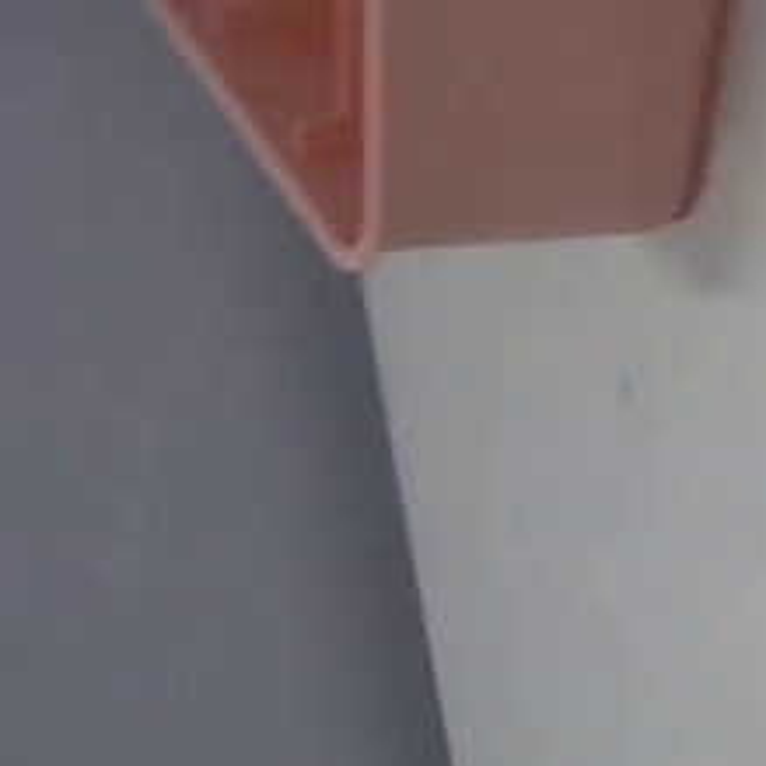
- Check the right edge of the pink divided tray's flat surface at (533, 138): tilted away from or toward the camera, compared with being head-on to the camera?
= away
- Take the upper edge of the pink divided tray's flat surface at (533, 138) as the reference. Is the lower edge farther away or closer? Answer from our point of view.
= farther away
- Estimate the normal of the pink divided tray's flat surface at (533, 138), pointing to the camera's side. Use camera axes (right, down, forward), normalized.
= (0.43, 0.54, -0.72)
